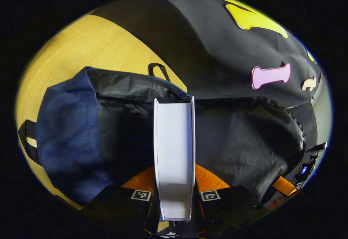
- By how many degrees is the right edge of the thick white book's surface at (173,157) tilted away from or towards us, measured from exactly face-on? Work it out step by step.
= Normal (right, down, forward): [-0.05, -0.17, -0.98]
Result: 3 deg towards
